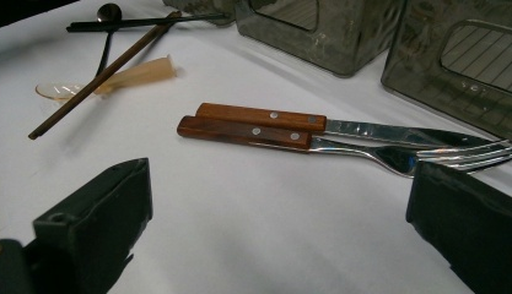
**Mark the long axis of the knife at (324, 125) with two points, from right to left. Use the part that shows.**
(489, 146) and (196, 108)

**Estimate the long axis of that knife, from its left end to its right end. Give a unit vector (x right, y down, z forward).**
(0.96, 0.15, -0.22)

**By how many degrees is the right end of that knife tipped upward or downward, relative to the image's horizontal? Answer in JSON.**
{"direction": "down", "degrees": 7}

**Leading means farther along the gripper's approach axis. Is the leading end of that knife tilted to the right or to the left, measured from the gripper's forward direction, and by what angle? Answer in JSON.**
{"direction": "left", "degrees": 74}

